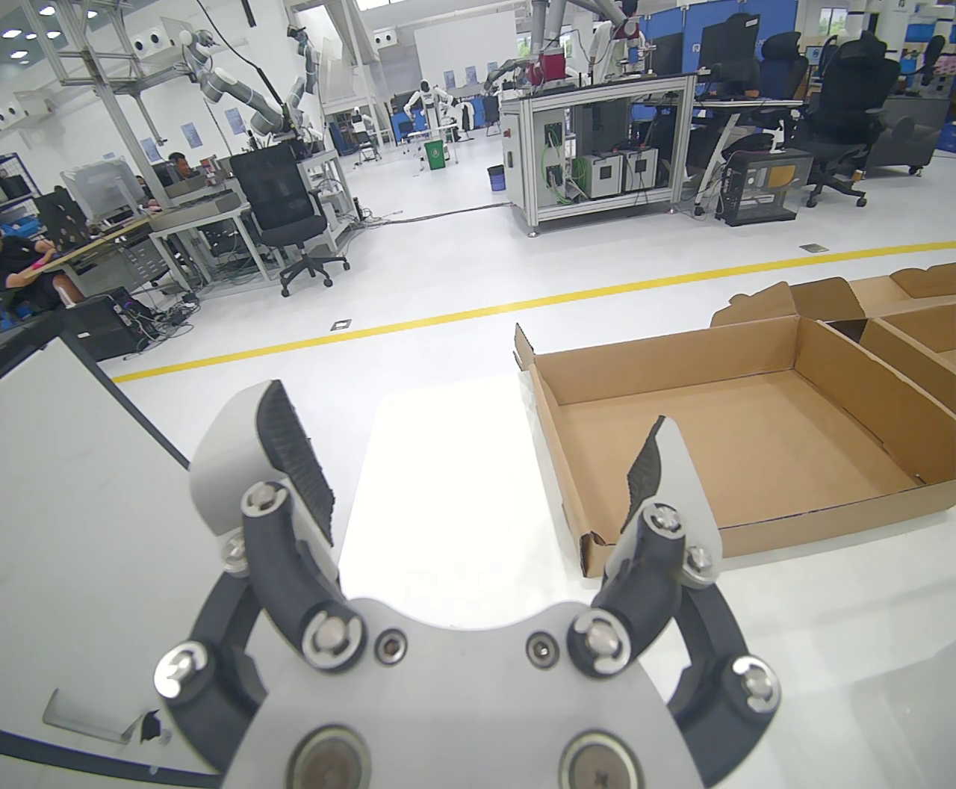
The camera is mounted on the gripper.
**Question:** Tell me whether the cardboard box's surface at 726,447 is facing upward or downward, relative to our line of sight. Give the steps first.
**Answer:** Normal (right, down, forward): [-0.16, -0.77, -0.62]
Result: upward

